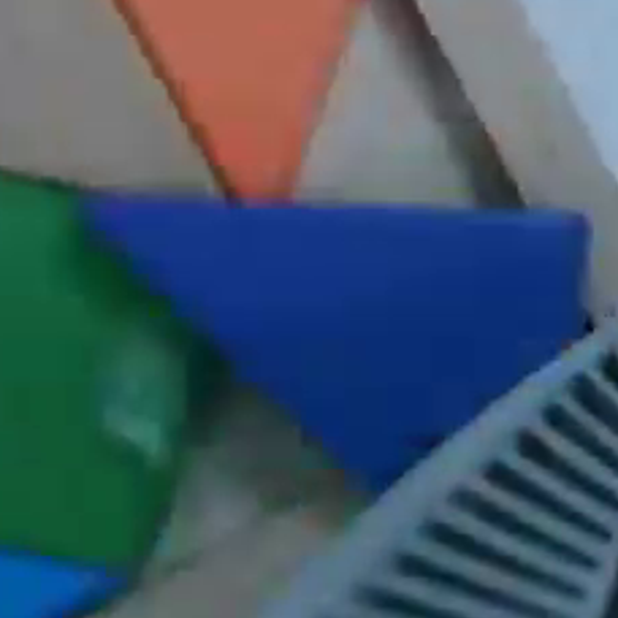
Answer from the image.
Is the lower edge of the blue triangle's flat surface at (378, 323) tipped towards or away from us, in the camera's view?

away from us

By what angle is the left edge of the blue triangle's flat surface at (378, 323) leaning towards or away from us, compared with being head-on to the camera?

away from us by 8°

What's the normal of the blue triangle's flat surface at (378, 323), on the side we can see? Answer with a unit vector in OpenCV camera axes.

x=-0.18, y=0.18, z=-0.97

